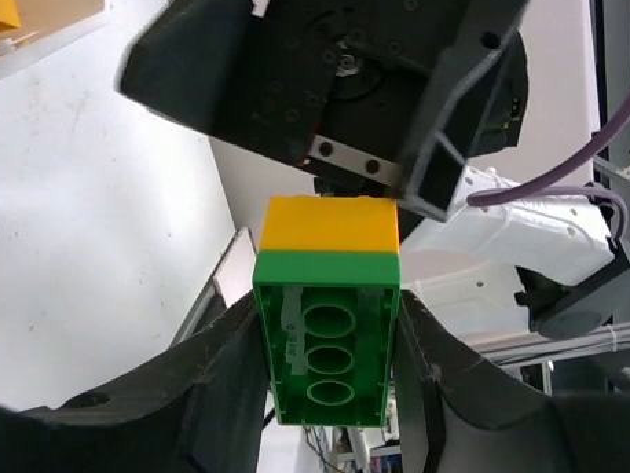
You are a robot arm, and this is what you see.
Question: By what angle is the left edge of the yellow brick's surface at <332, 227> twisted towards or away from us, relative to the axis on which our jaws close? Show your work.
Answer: Normal (right, down, forward): x=-0.04, y=-0.70, z=-0.71
Line between the fingertips: x=1.00, y=-0.01, z=-0.09
Result: 2° towards.

